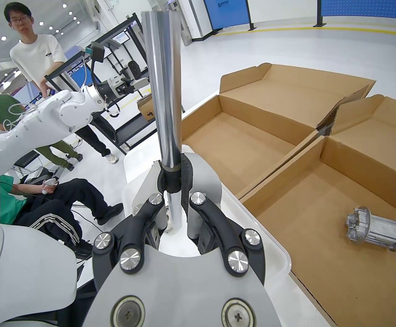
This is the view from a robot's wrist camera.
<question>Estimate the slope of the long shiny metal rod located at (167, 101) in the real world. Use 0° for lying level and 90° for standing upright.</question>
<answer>62°</answer>
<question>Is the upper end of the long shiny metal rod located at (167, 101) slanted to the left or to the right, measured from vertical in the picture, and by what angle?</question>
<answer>4° left</answer>
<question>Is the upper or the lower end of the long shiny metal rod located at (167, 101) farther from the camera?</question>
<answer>lower</answer>
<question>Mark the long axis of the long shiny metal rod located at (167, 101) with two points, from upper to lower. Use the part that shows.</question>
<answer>(160, 10) and (172, 170)</answer>
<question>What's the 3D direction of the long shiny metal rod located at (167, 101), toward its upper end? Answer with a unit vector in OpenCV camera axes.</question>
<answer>x=0.05, y=-0.75, z=-0.65</answer>
